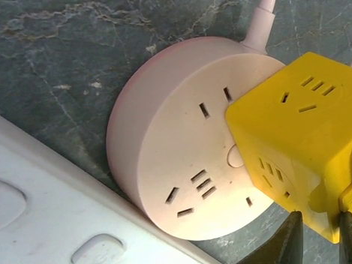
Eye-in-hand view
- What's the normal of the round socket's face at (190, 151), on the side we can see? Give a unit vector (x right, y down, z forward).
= (0.46, 0.34, -0.82)
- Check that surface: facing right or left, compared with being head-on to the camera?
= Right
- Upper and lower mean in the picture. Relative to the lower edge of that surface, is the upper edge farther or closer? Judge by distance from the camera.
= Closer
